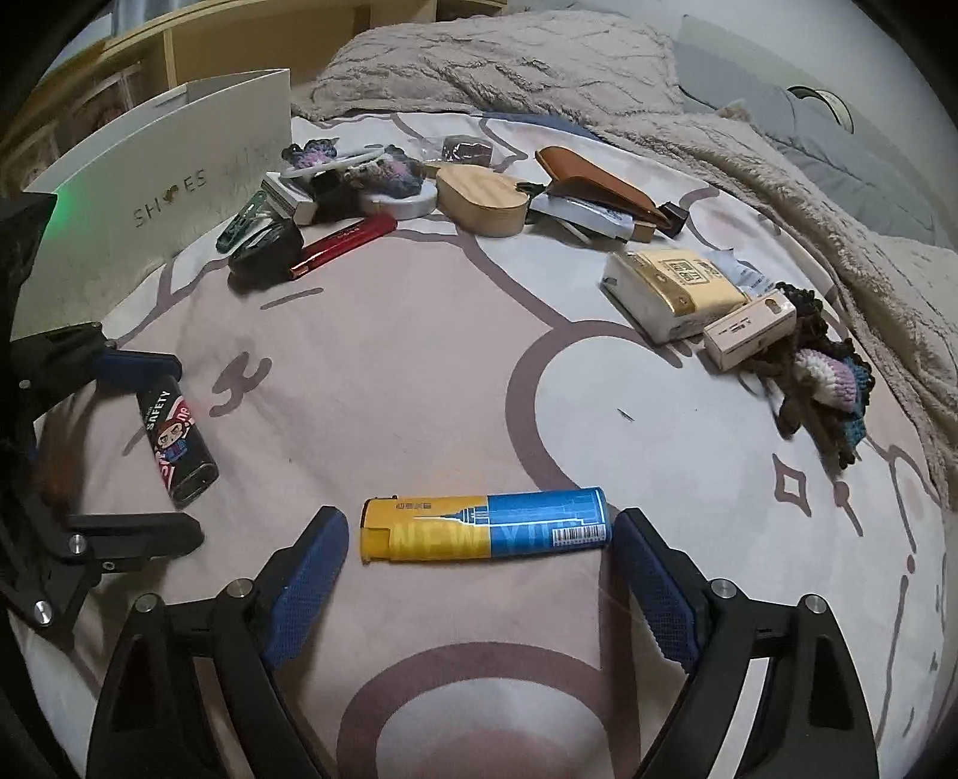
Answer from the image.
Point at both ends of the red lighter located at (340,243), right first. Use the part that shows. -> (395,217) and (286,273)
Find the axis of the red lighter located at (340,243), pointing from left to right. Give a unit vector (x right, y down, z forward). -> (0.63, -0.58, 0.51)
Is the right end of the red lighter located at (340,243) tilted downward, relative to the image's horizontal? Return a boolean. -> false
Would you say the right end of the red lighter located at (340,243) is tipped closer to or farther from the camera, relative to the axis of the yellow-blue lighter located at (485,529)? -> farther from the camera
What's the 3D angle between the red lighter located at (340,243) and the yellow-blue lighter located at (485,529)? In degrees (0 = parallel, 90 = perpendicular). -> 48°
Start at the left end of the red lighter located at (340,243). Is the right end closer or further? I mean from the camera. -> further
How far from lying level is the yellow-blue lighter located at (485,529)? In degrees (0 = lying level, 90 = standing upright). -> 2°
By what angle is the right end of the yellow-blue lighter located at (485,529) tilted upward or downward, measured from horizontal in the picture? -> 2° upward
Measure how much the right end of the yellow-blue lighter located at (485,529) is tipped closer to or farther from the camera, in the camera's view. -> 4° farther from the camera
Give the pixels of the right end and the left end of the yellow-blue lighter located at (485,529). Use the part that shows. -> (611,520) and (359,528)
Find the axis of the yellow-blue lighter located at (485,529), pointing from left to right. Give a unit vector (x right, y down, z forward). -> (1.00, -0.01, 0.06)
